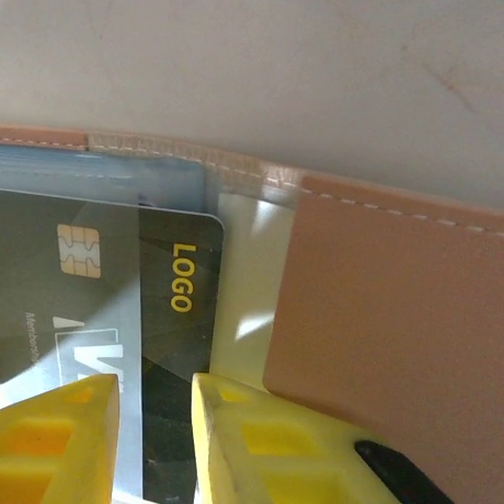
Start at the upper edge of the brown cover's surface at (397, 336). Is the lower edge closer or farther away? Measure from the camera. farther away
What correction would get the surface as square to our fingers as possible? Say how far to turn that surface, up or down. turn it down by 3 degrees
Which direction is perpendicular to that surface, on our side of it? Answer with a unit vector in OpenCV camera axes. (-0.14, 0.40, -0.91)
